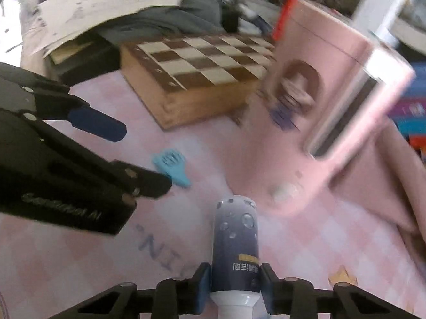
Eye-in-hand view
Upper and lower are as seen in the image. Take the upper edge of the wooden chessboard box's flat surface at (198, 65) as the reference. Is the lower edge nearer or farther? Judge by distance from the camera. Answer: Nearer.
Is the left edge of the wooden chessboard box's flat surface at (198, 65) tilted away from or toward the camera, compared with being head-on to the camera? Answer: Toward.
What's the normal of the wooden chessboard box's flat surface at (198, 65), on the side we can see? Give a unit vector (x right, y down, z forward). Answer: x=0.19, y=-0.65, z=-0.74
